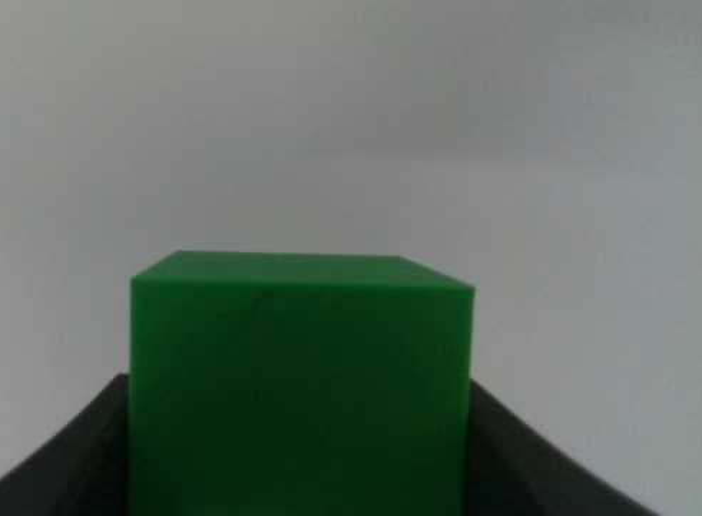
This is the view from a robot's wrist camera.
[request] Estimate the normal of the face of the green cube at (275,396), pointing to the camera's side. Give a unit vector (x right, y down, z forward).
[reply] (0.18, 0.05, -0.98)
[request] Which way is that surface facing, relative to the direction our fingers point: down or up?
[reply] Up.
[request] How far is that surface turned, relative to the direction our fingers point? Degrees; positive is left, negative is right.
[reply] -2
